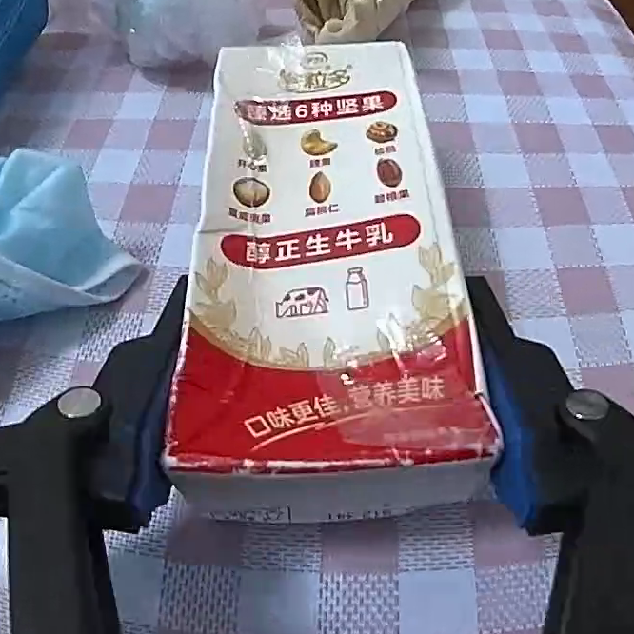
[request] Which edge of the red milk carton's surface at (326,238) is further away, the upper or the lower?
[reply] upper
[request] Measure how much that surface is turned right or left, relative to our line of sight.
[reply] left by 3 degrees
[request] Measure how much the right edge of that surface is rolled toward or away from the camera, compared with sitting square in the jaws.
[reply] toward by 2 degrees
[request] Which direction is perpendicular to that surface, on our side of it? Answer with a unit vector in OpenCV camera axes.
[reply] x=-0.05, y=-0.48, z=-0.87
